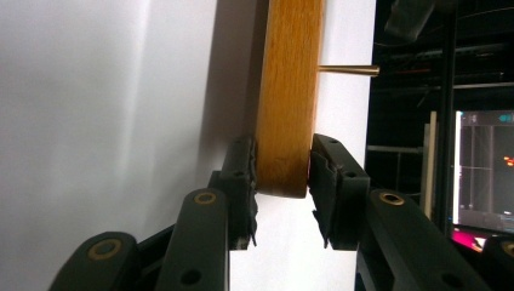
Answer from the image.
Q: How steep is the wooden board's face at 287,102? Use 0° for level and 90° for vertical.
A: 56°
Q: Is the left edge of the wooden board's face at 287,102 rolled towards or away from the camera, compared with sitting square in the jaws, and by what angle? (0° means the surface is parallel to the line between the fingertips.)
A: 1° towards the camera
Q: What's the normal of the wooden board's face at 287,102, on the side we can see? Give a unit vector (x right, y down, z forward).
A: (0.02, 0.05, -1.00)
